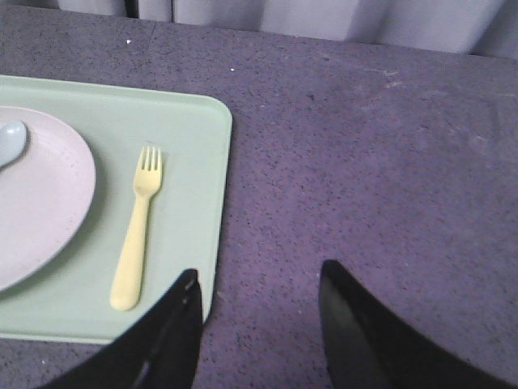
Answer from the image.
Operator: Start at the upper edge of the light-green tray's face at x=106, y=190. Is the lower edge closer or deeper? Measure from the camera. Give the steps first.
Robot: Normal (right, down, forward): [0.08, -0.53, -0.84]
Result: Closer
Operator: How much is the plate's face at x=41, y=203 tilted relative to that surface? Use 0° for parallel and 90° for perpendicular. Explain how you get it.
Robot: Normal (right, down, forward): [0.08, -0.53, -0.84]
Other normal: [0.08, -0.53, -0.84]
Result: 0°
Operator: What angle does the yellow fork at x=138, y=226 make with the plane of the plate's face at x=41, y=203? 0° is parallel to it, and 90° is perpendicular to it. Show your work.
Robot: Ends: upper x=153, y=147; lower x=121, y=310
Axis, lower to upper (right, down, forward): [-0.01, -0.83, 0.56]
Other normal: [0.08, -0.53, -0.84]
Result: 2°
